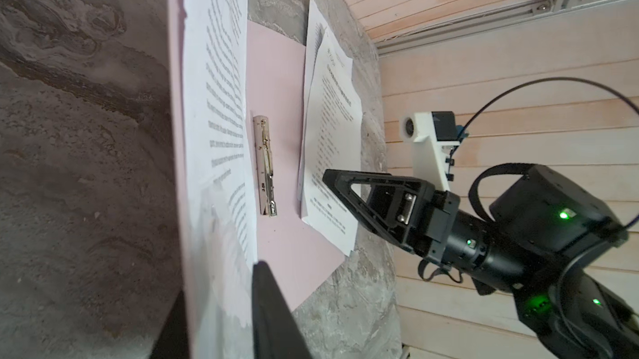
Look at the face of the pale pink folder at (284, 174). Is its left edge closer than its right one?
Yes
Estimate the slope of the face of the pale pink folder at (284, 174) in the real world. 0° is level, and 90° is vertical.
0 deg
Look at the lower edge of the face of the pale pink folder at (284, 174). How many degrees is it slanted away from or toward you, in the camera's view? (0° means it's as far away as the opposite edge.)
3 deg toward
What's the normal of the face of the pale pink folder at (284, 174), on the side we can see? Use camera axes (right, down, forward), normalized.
[0.92, -0.03, -0.39]
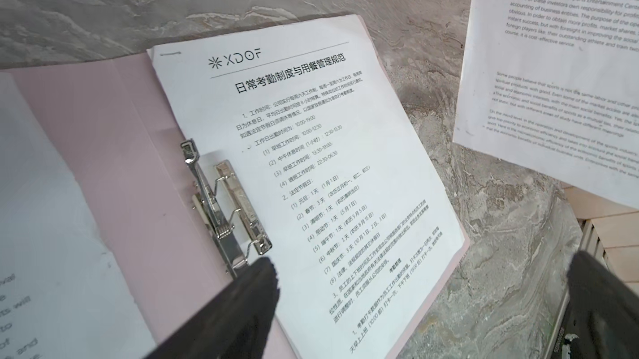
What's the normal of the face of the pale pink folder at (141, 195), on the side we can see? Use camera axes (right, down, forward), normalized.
[0.47, -0.19, -0.86]
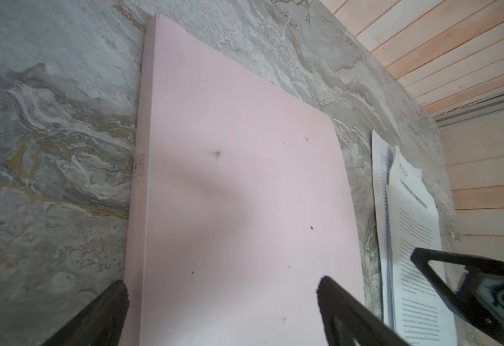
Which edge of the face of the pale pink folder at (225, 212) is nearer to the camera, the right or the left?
Left
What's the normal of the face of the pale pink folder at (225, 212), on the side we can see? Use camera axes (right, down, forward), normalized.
[0.65, -0.23, -0.72]
